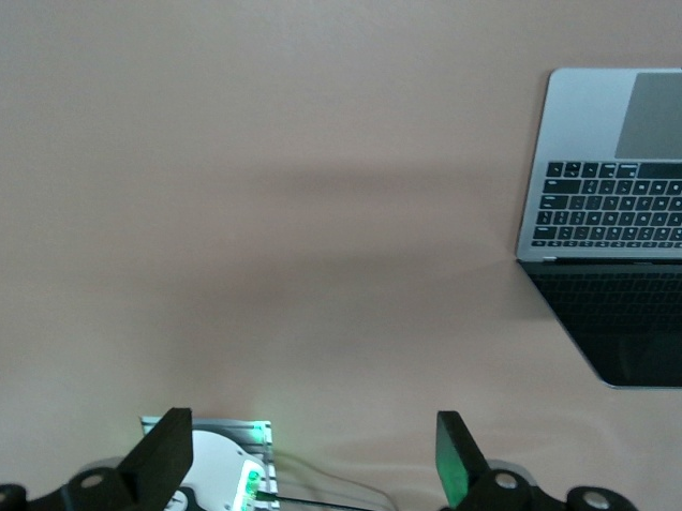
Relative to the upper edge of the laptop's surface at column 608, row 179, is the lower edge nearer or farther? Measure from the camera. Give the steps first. Normal (right, down, forward): [-0.01, 0.42, -0.91]
Result: Farther.
